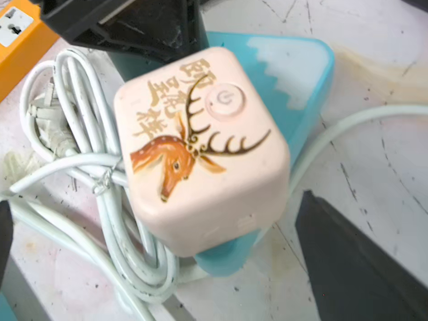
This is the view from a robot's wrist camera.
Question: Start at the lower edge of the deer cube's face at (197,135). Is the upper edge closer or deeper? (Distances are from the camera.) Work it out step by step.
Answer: Normal (right, down, forward): [-0.11, -0.37, -0.92]
Result: deeper

